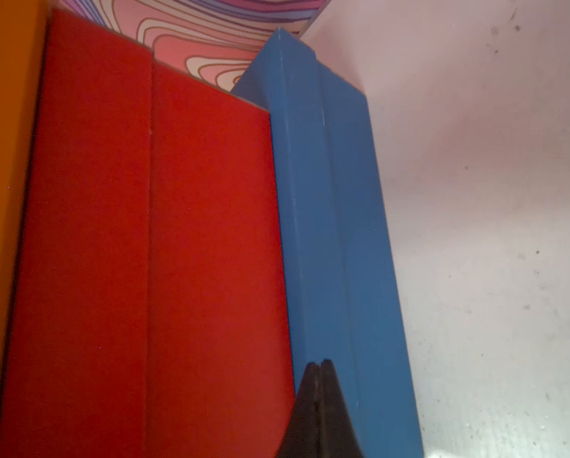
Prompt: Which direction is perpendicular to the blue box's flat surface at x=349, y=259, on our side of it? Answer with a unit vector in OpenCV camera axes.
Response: (0.61, -0.23, -0.76)

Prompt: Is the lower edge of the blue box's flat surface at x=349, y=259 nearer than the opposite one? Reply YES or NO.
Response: YES

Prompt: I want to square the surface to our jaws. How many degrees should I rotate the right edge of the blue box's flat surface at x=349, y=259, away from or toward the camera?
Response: Turn it toward the camera by 46 degrees.

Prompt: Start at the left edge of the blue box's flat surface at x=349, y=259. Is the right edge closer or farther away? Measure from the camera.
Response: Farther away.

